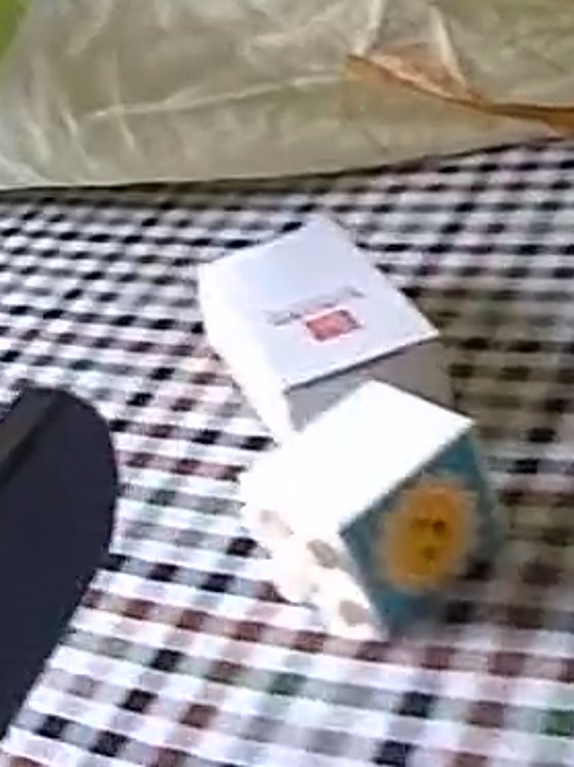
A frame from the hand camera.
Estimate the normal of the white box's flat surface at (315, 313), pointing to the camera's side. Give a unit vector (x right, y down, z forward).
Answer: x=-0.23, y=-0.81, z=-0.54
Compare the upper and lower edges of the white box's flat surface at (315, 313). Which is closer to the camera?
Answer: Lower.
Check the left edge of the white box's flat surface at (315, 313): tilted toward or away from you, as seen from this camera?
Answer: Away.
